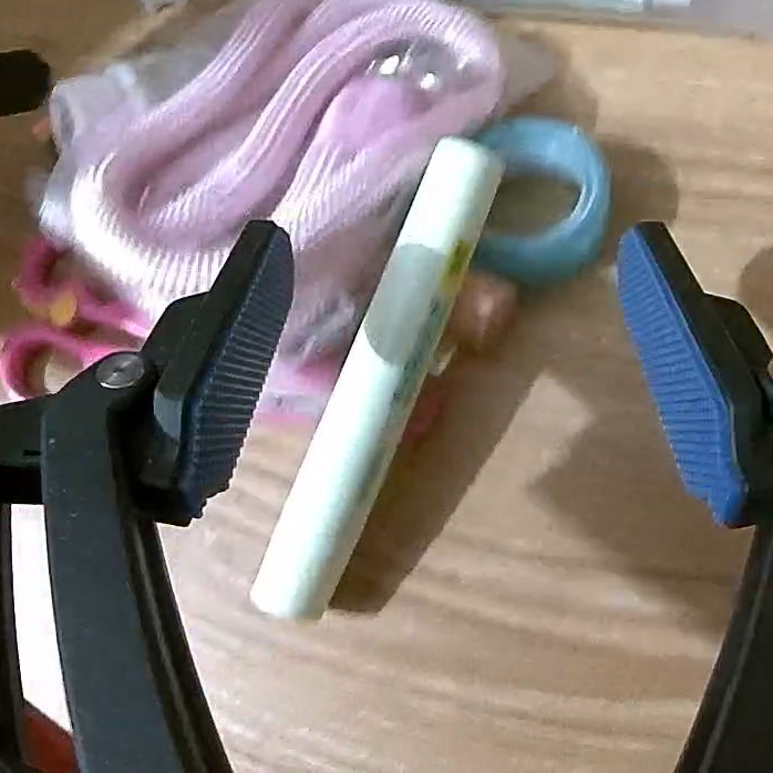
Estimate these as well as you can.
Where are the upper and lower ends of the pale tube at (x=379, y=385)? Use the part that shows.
(x=473, y=140) and (x=283, y=623)
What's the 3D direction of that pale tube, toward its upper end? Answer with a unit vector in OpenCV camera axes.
(0.36, -0.93, -0.03)
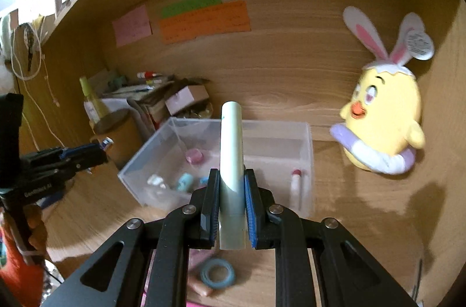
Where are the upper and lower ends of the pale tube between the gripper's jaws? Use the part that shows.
(x=231, y=101) and (x=232, y=249)
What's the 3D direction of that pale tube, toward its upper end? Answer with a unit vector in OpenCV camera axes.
(-0.01, -0.92, 0.39)
